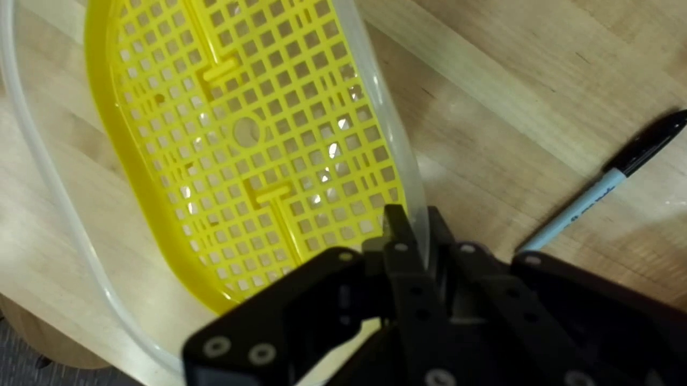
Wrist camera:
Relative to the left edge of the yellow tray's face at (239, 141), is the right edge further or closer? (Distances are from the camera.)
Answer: Closer
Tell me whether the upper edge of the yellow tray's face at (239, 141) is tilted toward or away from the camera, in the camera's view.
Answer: Toward
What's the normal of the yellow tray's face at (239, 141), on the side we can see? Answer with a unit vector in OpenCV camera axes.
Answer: (-0.29, 0.26, -0.92)
